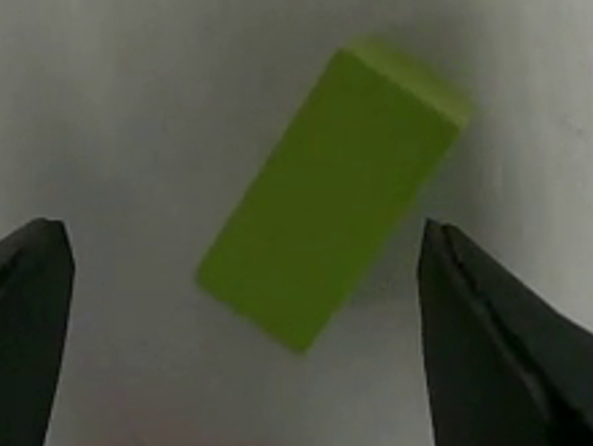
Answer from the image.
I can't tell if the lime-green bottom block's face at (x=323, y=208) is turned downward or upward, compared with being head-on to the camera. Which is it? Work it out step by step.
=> Normal (right, down, forward): (-0.20, 0.29, -0.93)
Result: Down
